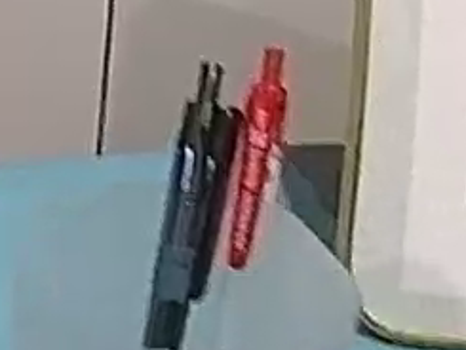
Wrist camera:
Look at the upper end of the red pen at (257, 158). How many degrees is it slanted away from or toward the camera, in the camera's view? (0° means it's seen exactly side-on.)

Away by 7 degrees.

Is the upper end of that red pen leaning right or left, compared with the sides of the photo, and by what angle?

Right by 10 degrees.

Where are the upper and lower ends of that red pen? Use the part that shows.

(276, 47) and (235, 269)

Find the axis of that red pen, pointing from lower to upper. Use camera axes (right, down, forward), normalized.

x=0.20, y=-0.98, z=0.10

